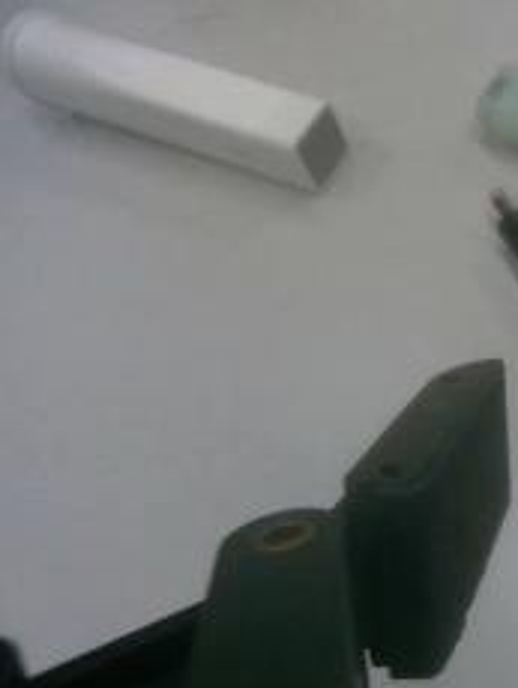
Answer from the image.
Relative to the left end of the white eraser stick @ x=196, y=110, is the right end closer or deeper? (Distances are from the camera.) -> closer
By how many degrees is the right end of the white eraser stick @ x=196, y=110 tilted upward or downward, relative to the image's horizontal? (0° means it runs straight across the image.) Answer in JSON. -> {"direction": "down", "degrees": 18}
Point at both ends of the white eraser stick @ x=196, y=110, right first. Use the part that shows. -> x=341, y=156 and x=2, y=47
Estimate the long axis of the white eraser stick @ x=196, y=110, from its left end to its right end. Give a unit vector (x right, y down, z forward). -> [0.79, 0.31, -0.53]
